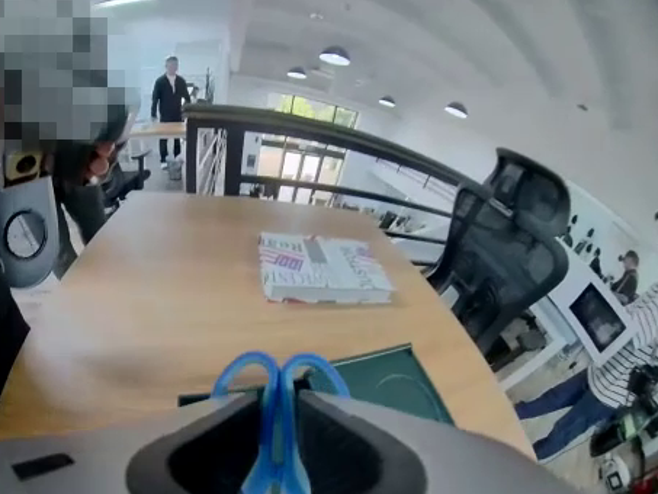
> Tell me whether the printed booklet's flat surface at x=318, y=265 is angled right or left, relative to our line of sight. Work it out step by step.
Normal (right, down, forward): [0.32, -0.82, -0.48]
Result: Right.
